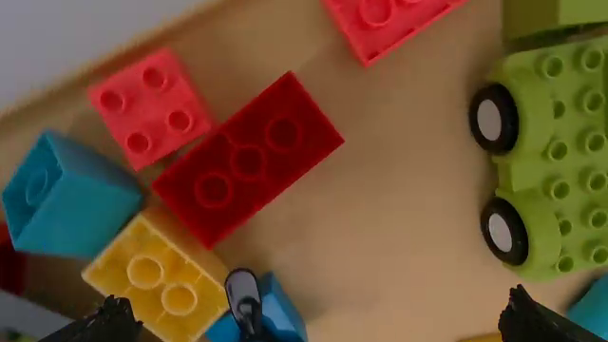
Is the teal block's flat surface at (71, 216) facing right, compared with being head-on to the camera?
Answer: yes
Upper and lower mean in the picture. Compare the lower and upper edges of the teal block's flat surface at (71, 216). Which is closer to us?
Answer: upper
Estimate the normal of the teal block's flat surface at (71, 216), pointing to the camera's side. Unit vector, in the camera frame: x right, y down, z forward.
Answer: (0.54, 0.58, -0.61)
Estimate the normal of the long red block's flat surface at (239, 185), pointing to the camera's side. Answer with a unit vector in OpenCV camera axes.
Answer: (0.05, 0.12, -0.99)
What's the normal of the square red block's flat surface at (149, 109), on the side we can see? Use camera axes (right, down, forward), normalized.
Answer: (0.07, 0.14, -0.99)
